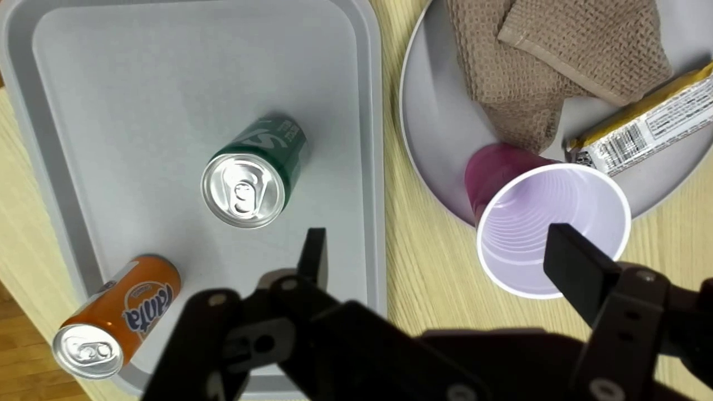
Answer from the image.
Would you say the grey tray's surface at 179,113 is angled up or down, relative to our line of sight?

Down.

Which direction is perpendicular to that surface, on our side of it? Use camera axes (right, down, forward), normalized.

(-0.03, 0.36, -0.93)

